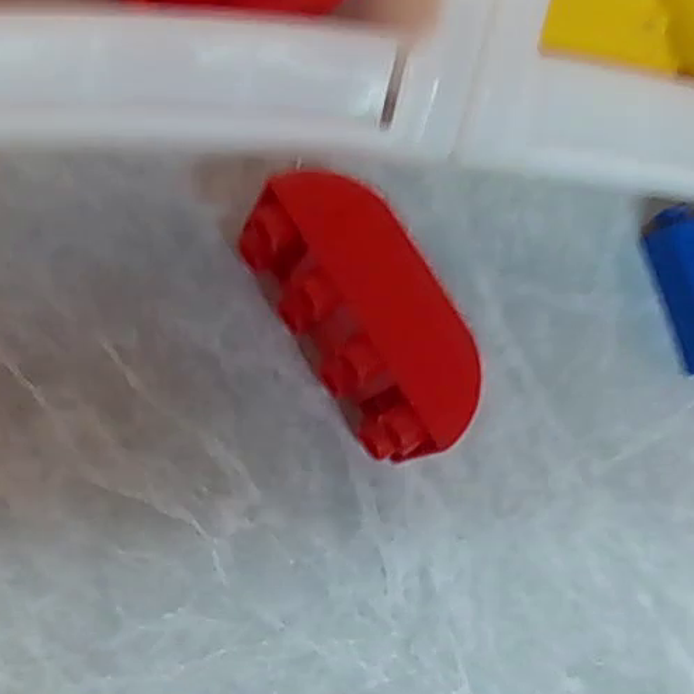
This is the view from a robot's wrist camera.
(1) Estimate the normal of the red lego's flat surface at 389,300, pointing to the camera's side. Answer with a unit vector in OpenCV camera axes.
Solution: (0.25, -0.19, -0.95)
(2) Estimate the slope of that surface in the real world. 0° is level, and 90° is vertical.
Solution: 1°
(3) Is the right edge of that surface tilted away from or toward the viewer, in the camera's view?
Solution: away from the viewer
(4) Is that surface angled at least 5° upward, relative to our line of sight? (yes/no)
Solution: yes
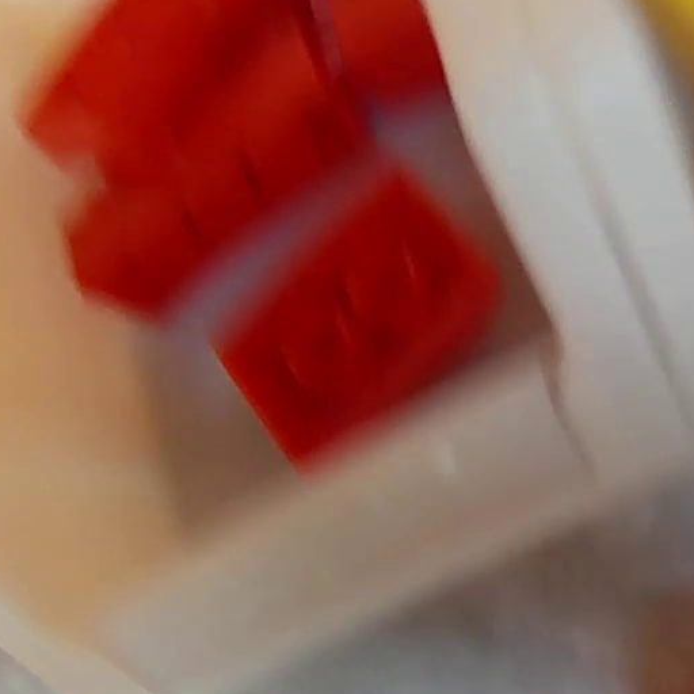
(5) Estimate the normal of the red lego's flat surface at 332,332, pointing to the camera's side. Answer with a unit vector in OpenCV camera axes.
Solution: (-0.41, -0.16, -0.90)
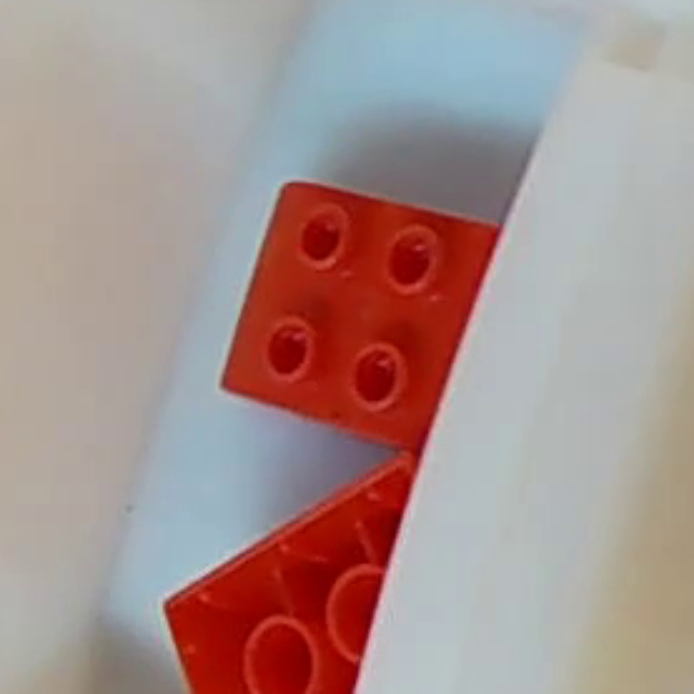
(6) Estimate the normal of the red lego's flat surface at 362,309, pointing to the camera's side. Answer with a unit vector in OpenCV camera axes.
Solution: (-0.54, -0.19, -0.82)
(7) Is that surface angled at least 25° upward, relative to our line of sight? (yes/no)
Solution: no
